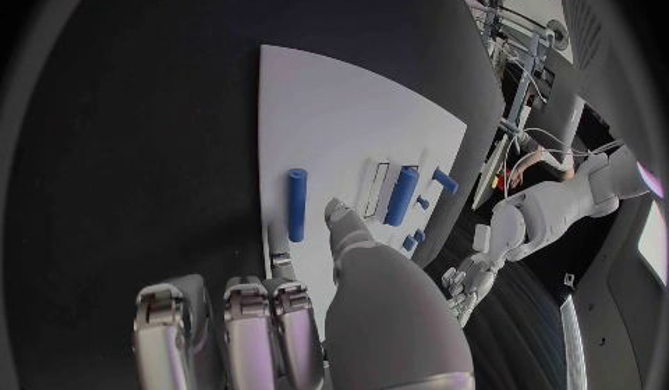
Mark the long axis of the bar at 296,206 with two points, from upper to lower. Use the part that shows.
297,168 and 295,243
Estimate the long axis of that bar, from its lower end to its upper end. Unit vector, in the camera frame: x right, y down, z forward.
(0.15, -0.89, -0.44)
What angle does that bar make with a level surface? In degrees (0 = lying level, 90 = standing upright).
0 degrees.
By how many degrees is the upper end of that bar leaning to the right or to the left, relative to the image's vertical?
Right by 2 degrees.
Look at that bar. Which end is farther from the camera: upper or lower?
Lower.
